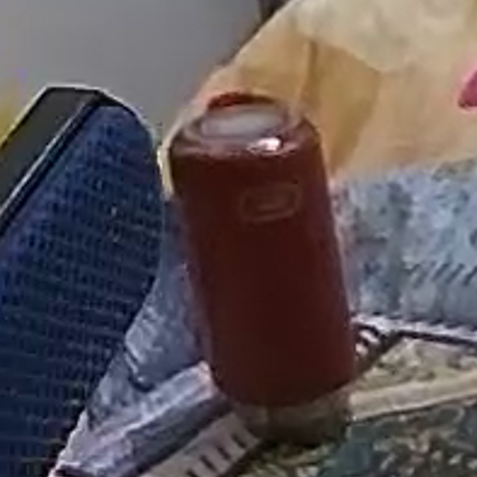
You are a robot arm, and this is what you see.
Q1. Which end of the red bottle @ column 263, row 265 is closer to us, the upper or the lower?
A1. the upper end

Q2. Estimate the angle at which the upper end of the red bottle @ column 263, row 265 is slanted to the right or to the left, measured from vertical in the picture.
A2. to the left by 12 degrees

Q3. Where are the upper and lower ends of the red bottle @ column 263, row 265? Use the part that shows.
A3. column 230, row 93 and column 302, row 436

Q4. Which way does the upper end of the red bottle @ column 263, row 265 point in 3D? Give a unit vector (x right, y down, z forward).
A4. x=-0.17, y=-0.93, z=-0.34

